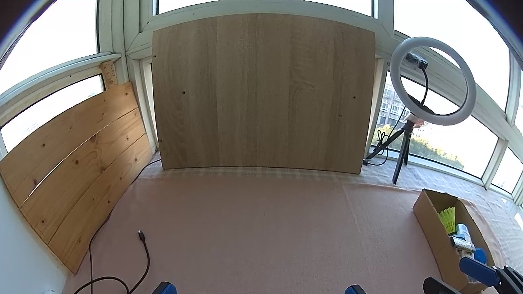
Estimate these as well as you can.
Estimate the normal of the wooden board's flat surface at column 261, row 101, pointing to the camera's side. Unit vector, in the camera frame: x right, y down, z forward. x=-0.04, y=0.24, z=-0.97
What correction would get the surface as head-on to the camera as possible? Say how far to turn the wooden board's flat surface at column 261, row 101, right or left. turn it right by 2°
